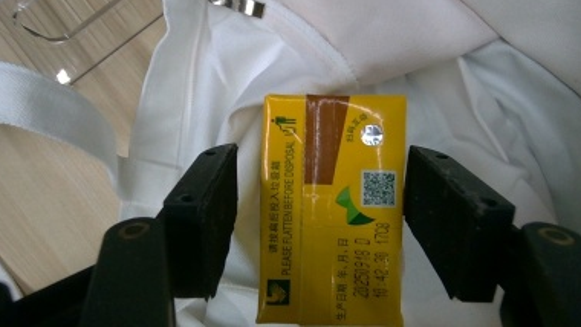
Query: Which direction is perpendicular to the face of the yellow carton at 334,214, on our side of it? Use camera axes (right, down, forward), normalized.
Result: [-0.02, 0.06, -1.00]
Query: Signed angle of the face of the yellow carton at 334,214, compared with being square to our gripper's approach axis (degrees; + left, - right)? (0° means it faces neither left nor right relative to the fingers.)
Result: 2
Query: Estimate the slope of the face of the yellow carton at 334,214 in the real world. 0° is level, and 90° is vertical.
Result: 4 degrees
